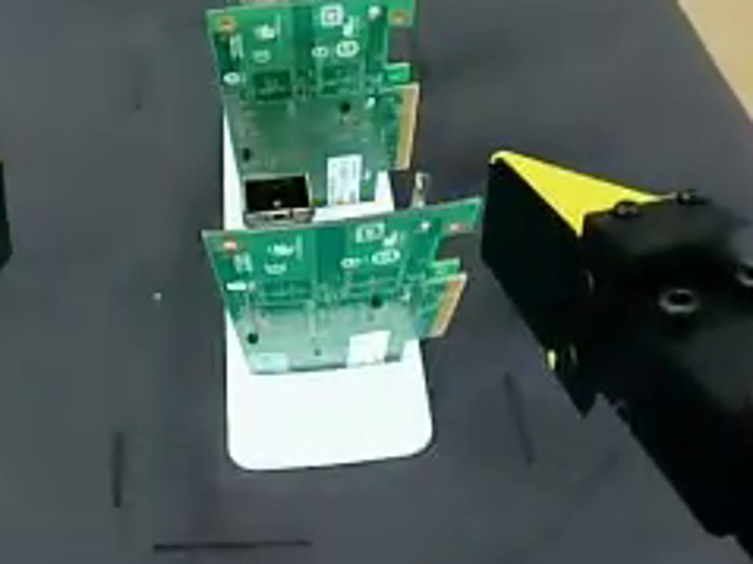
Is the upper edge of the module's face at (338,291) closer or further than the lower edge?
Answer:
closer
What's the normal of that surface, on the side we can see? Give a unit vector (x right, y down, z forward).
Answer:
x=0.15, y=0.90, z=-0.41
